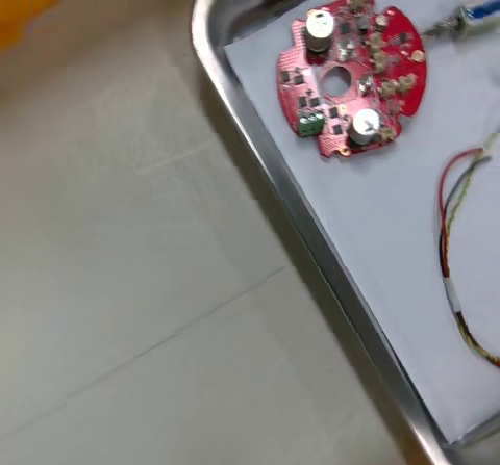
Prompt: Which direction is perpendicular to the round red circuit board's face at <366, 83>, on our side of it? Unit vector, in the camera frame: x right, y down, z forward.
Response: [0.05, -0.12, -0.99]

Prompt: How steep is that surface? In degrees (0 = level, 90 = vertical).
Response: 4 degrees

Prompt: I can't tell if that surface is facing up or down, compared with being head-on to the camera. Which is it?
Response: Up

